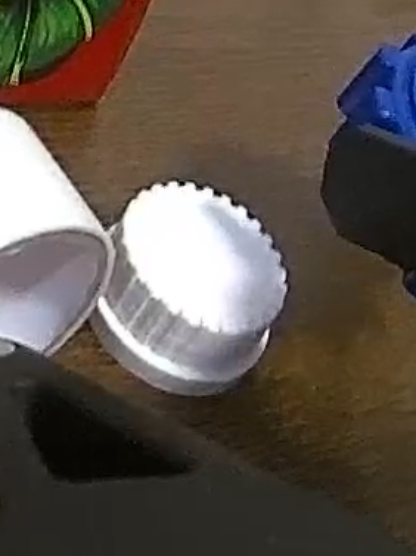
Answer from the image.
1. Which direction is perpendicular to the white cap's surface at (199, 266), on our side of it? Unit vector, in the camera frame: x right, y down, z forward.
x=0.43, y=-0.66, z=-0.62
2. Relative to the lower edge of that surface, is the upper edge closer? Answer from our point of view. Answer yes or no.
no
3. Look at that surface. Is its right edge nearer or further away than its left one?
further away
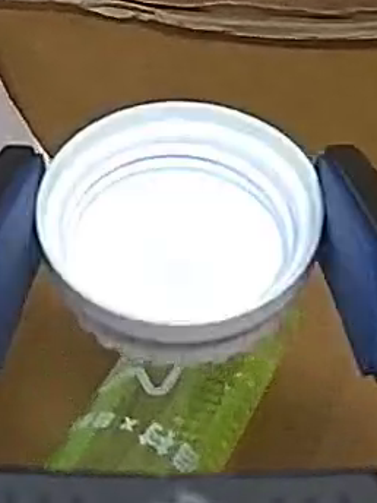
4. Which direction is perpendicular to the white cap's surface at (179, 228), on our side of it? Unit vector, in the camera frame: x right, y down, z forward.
x=0.03, y=-0.31, z=-0.95
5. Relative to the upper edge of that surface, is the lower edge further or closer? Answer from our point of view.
closer
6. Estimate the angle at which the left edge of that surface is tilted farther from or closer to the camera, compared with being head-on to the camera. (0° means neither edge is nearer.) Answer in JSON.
{"direction": "closer", "degrees": 2}
